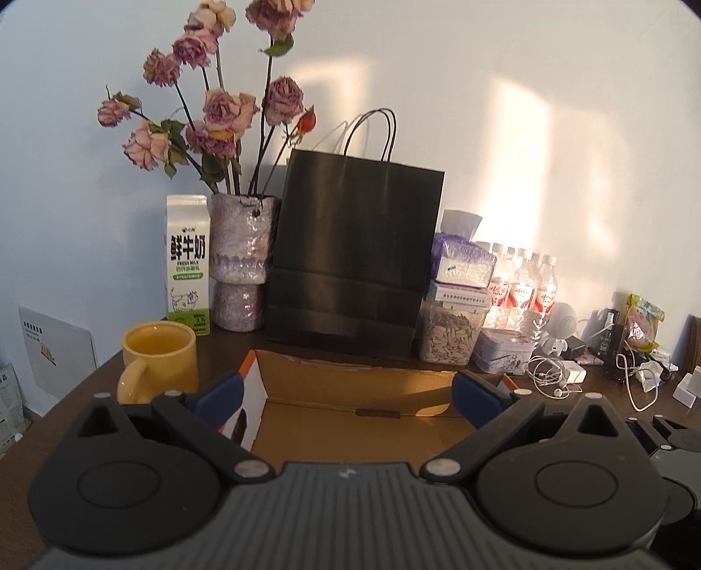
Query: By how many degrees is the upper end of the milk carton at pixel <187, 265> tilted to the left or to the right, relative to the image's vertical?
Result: 0 degrees.
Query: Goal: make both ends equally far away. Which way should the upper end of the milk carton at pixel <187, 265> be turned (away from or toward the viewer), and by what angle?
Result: Turn it 12 degrees away from the viewer.
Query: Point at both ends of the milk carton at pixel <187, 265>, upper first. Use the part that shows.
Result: <189, 195> and <189, 335>
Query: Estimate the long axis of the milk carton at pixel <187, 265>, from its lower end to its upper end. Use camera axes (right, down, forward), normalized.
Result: (0.11, -0.96, -0.24)
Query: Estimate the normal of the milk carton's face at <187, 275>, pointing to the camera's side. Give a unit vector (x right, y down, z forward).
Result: (0.59, 0.28, -0.76)
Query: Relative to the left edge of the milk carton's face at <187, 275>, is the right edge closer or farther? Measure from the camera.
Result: Farther.
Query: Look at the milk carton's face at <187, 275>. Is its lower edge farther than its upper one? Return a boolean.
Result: True
